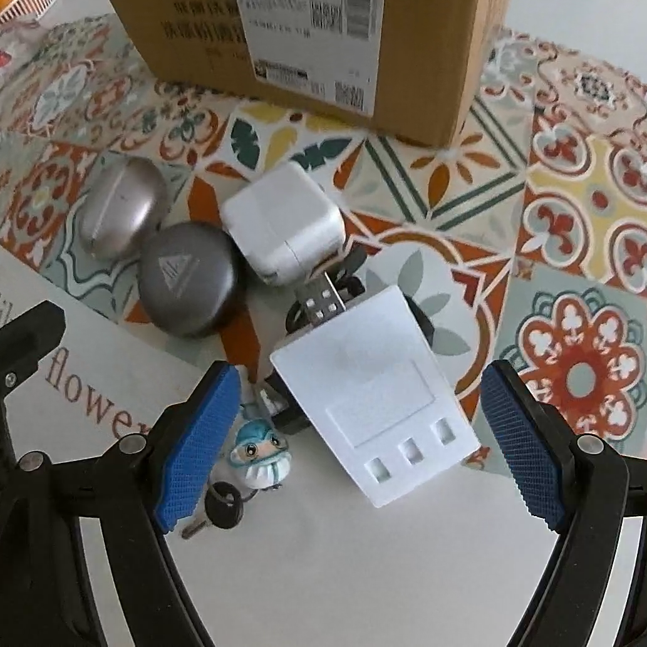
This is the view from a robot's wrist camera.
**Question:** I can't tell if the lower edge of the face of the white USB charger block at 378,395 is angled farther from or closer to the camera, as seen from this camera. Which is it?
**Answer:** Farther

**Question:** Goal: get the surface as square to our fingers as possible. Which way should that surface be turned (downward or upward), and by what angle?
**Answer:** Turn it 13° down

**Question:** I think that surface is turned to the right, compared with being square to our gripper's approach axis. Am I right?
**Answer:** Yes

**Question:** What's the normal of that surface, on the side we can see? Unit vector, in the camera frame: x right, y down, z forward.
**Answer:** x=0.07, y=0.19, z=-0.98

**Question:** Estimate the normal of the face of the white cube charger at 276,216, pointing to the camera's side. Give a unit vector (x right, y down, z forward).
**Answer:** x=-0.17, y=-0.24, z=-0.96

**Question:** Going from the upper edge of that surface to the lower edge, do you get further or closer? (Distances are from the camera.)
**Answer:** Closer

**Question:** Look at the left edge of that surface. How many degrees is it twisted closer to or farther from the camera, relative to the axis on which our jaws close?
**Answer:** 5° farther

